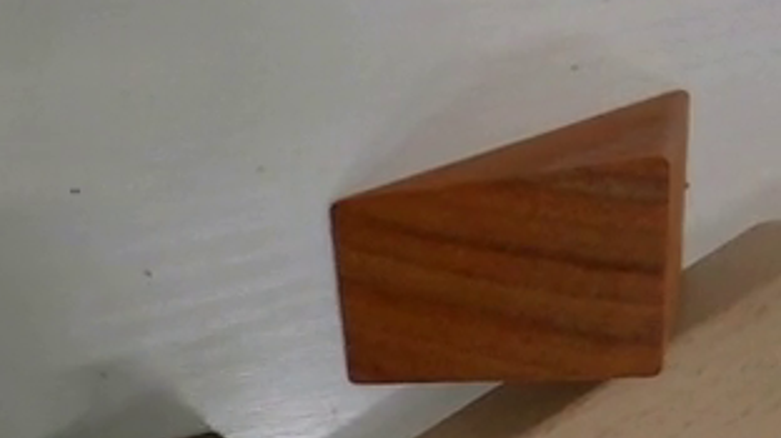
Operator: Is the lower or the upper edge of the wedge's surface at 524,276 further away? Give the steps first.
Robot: Normal (right, down, forward): (-0.20, 0.28, -0.94)
Result: lower
